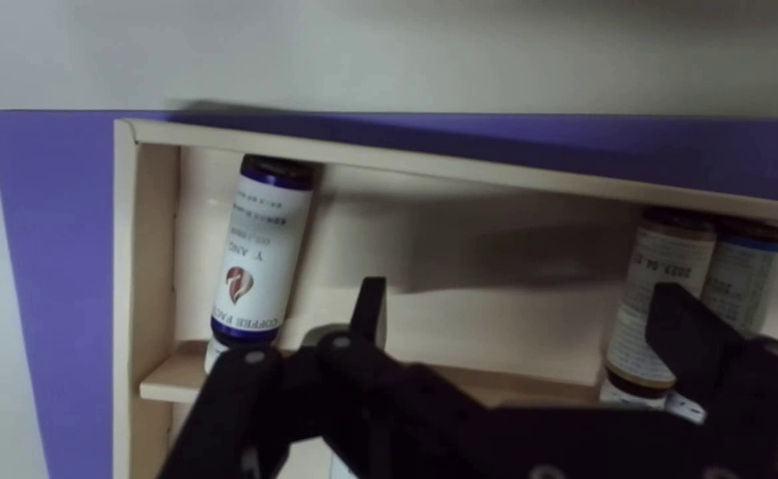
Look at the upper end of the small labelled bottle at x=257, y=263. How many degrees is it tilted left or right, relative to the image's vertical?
13 degrees right
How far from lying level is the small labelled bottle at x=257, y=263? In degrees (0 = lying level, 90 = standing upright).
1 degree
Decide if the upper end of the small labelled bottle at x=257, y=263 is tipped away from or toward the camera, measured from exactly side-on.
Toward
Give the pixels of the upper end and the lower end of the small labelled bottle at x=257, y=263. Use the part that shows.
x=281, y=157 and x=231, y=374
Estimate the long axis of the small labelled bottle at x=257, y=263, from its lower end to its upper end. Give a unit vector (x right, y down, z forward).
[0.27, -0.94, -0.22]
